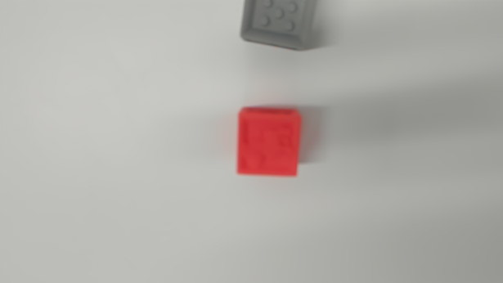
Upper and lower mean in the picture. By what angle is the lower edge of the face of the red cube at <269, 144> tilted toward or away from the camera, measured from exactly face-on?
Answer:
5° away.
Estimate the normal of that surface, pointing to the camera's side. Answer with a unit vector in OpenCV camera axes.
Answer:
[-0.03, 0.09, -1.00]
